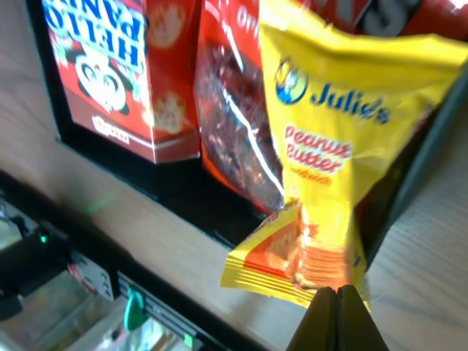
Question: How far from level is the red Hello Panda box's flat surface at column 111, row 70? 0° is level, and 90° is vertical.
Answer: 6°

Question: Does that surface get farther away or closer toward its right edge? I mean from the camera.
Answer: closer

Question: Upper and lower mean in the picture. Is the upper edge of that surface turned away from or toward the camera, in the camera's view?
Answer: toward

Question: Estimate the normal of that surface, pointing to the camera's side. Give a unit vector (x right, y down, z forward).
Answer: x=-0.56, y=0.52, z=-0.65

